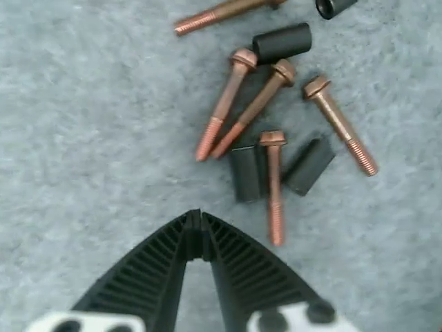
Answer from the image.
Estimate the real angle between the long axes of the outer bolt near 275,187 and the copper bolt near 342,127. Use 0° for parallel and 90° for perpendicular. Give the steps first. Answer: Ends: lower 276,245; upper 273,131
Axis, upper to lower (right, down, forward): (0.05, 0.99, 0.14)
Other ends: upper 310,81; lower 375,174
Other axis, lower to upper: (-0.61, -0.77, -0.16)
Result: 35°.
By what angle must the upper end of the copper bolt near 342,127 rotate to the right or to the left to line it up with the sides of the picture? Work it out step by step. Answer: Ends: upper 310,81; lower 375,174
Result: Turn it right by 35°.
